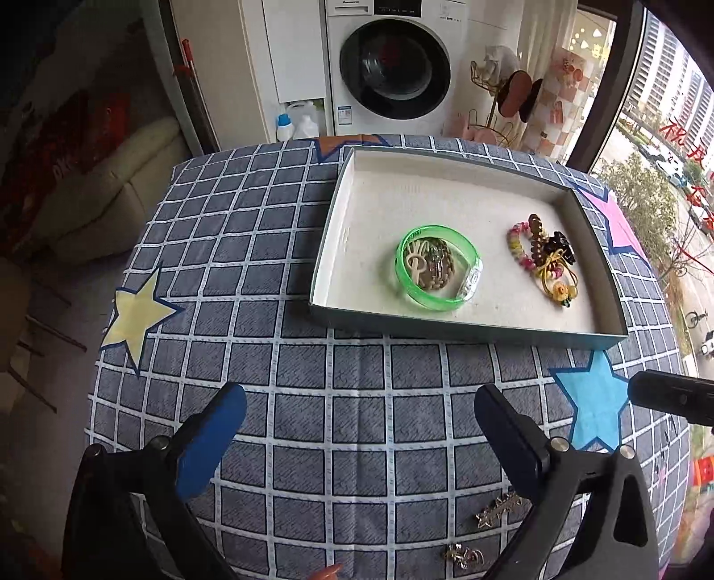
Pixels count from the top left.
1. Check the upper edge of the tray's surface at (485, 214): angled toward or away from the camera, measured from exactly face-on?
away
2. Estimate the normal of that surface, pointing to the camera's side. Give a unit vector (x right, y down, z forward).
x=-0.04, y=-0.51, z=-0.86
